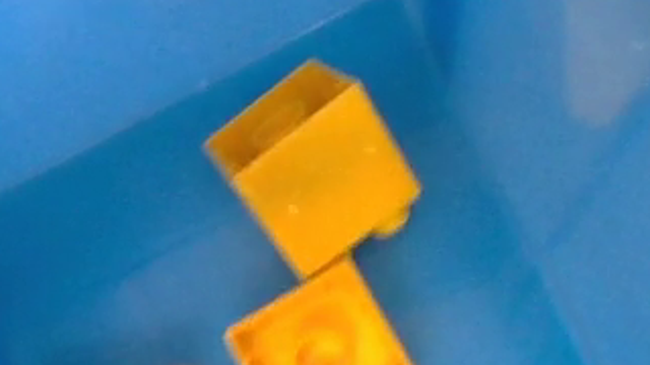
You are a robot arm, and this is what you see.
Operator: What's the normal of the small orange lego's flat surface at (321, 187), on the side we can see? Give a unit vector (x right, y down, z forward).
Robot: [0.24, 0.20, -0.95]
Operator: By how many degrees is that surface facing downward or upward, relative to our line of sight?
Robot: 12 degrees down.
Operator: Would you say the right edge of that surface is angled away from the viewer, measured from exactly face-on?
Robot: Yes.
